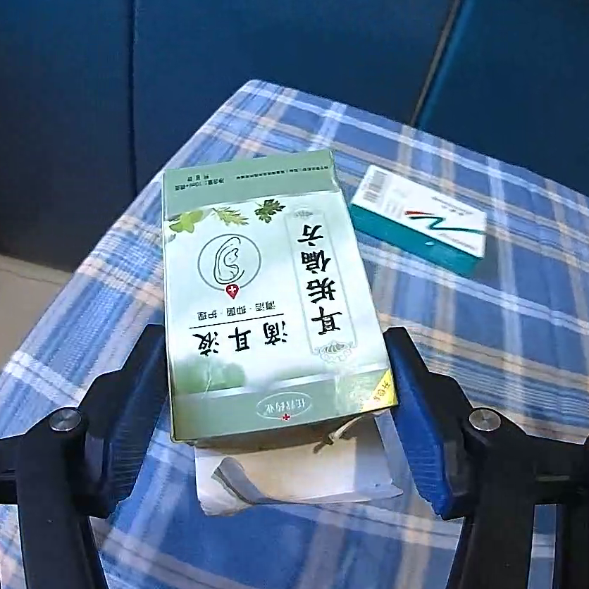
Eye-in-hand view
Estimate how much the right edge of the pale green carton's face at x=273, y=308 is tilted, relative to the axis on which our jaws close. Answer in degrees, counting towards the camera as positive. 3
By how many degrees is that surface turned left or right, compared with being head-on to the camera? left by 3°
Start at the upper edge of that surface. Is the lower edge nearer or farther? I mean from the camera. nearer
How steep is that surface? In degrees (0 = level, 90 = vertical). 17°
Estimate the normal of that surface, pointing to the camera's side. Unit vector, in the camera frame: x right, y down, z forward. [0.00, -0.41, -0.91]
